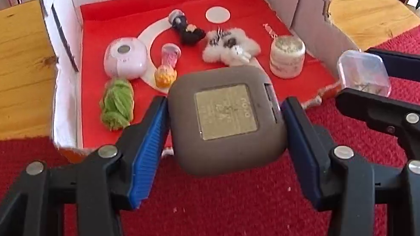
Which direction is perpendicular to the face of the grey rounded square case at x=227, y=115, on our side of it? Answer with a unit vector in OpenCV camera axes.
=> (0.01, -0.38, -0.93)
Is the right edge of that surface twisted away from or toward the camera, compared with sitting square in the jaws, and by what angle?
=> Away by 3°
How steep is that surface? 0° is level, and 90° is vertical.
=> 10°
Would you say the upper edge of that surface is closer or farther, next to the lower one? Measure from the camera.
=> Farther
